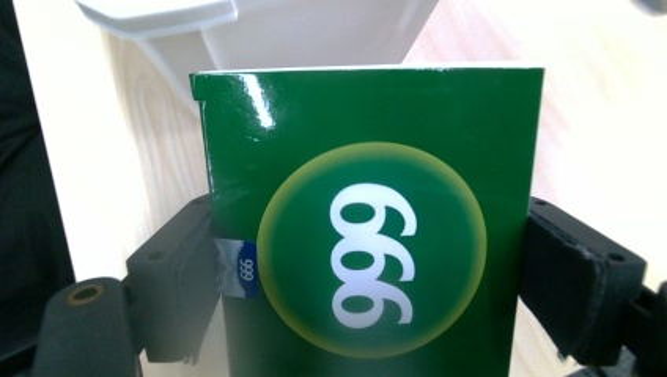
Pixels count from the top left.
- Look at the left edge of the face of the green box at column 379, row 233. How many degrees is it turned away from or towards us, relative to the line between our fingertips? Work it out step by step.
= Normal (right, down, forward): x=-0.04, y=0.21, z=-0.98
Line between the fingertips: x=1.00, y=0.01, z=0.01
Result: 2° away
